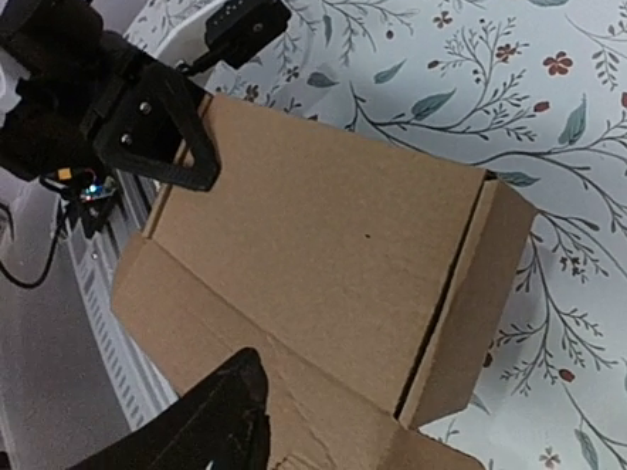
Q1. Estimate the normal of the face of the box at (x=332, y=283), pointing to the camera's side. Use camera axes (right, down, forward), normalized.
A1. (-0.61, -0.22, -0.76)

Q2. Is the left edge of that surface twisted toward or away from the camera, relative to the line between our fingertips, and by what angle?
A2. 21° away from the camera.

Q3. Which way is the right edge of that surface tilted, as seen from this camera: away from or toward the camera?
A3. Toward the camera.

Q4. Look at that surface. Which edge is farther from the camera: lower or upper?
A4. The upper edge.

